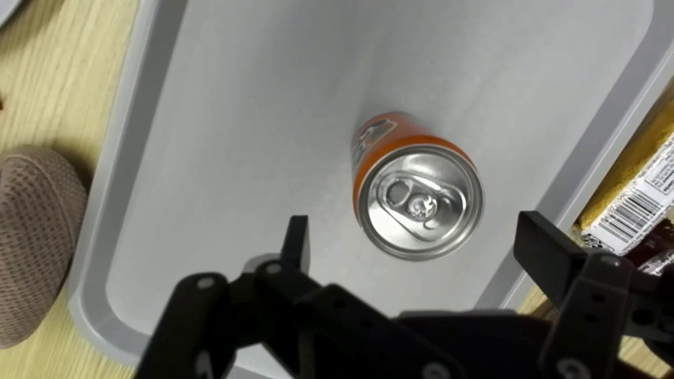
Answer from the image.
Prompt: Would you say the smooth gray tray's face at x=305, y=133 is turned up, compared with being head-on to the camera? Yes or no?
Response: no

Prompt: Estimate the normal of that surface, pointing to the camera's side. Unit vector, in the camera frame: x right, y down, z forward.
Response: x=-0.02, y=0.31, z=-0.95

